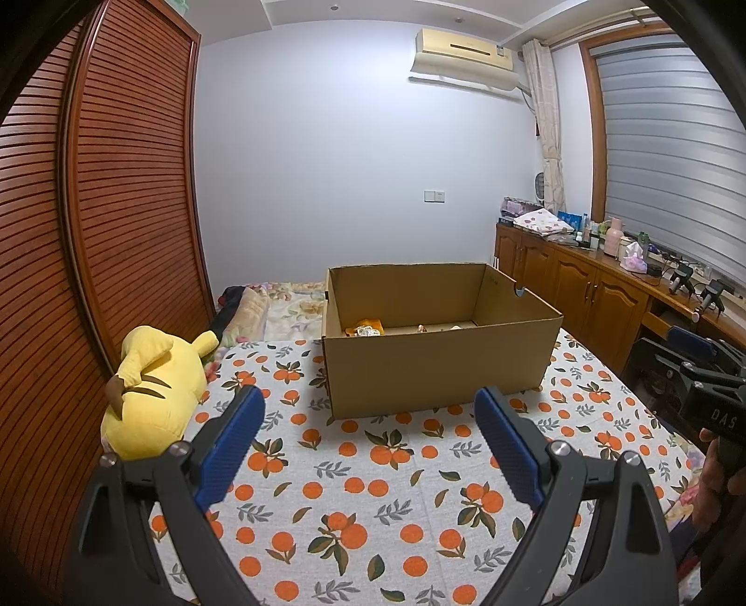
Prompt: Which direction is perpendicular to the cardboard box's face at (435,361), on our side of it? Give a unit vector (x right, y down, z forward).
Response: x=0.13, y=0.45, z=-0.88

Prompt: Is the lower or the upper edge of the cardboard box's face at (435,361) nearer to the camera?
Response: upper

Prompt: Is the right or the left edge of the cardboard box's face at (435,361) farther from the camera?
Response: right

